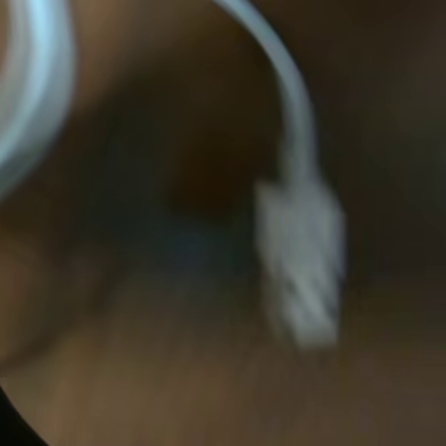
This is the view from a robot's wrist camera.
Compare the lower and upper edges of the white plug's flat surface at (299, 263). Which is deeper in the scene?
Lower.
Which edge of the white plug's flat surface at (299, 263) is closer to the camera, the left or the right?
Left.
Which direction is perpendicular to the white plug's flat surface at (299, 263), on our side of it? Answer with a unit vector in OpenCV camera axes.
[0.41, 0.48, -0.77]
